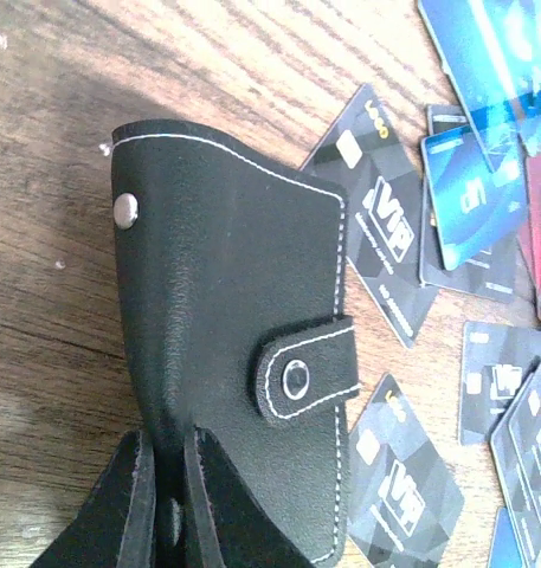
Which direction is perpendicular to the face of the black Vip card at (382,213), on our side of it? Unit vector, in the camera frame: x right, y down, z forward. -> [0.70, -0.01, -0.72]
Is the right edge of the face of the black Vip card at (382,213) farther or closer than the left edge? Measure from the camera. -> Farther
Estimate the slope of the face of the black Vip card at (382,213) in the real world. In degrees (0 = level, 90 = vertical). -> 0°
